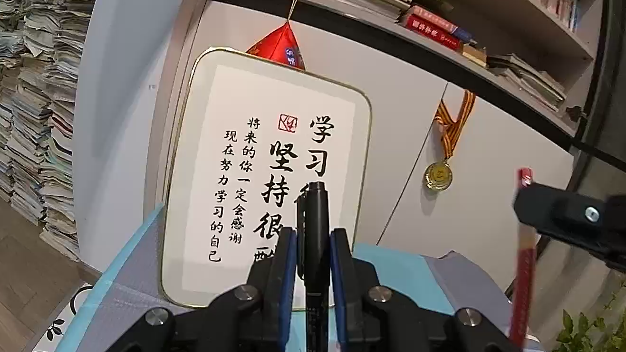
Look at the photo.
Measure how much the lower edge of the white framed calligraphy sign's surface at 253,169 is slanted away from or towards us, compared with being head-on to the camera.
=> 0 degrees.
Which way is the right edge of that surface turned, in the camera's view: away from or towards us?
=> Away.
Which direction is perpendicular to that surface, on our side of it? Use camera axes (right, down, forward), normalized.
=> [0.42, 0.02, -0.91]
